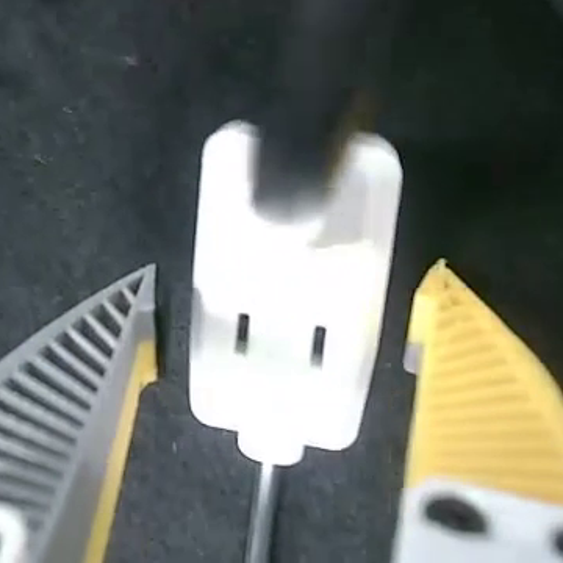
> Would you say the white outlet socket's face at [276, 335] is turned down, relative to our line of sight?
yes
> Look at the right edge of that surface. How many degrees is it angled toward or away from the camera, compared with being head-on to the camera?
toward by 7 degrees
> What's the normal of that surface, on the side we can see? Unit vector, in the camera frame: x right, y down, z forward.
(-0.11, 0.25, -0.96)
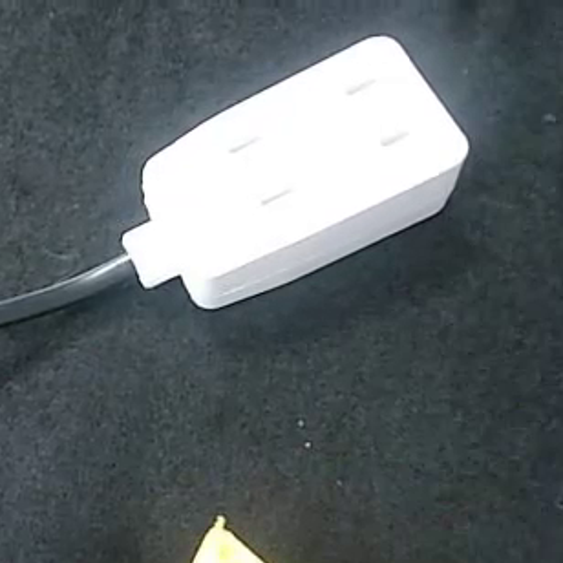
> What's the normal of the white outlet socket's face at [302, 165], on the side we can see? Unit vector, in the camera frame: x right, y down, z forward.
(0.03, -0.35, -0.94)
